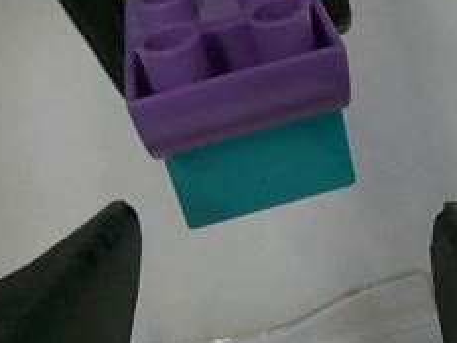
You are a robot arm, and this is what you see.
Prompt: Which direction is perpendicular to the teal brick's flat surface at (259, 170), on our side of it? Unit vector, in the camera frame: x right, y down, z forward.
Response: (0.05, 0.69, -0.73)

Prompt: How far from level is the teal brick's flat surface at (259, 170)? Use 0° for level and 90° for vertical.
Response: 67°.

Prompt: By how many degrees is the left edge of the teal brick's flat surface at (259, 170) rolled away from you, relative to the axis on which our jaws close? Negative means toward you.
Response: -6

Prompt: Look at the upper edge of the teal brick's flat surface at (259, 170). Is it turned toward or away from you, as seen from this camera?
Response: Toward.

